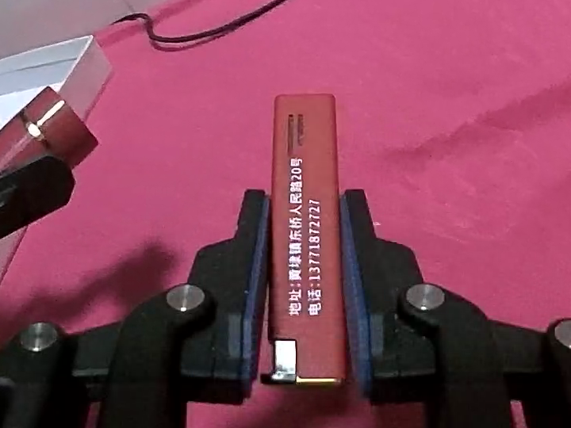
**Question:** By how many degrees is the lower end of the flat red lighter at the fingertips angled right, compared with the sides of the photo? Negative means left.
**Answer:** 2

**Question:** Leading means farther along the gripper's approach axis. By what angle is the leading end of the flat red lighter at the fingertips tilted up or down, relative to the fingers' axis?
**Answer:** up by 33 degrees

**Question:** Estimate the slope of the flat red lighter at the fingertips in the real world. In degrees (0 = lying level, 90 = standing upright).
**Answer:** 8 degrees

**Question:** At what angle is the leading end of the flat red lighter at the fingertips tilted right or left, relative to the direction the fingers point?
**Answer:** left by 2 degrees

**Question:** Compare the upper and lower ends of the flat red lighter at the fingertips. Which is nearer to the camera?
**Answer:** lower

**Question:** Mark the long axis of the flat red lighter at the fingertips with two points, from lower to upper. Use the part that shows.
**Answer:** [309, 386] and [300, 94]

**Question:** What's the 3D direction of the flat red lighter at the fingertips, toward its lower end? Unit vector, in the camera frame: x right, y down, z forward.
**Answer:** x=0.01, y=0.90, z=-0.43

